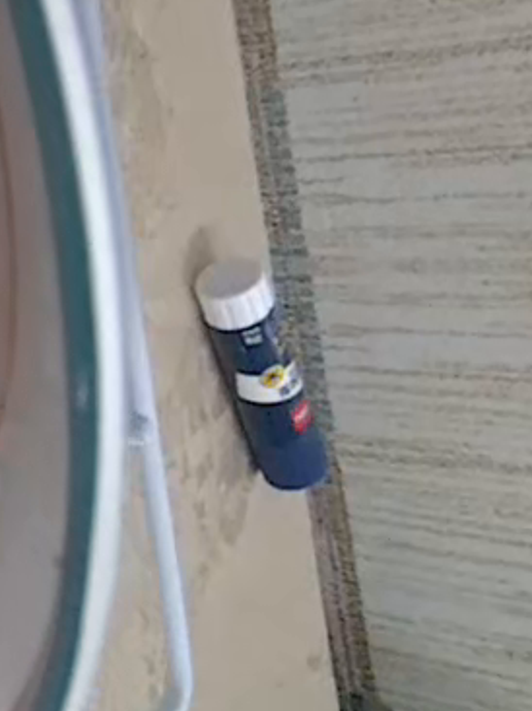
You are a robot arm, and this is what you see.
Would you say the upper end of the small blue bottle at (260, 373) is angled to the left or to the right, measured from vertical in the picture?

left

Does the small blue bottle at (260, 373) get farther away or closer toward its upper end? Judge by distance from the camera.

closer

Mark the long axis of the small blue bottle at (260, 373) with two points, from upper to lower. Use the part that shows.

(220, 260) and (301, 490)

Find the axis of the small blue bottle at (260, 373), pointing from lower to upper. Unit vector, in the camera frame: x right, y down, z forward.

x=-0.24, y=-0.75, z=-0.62

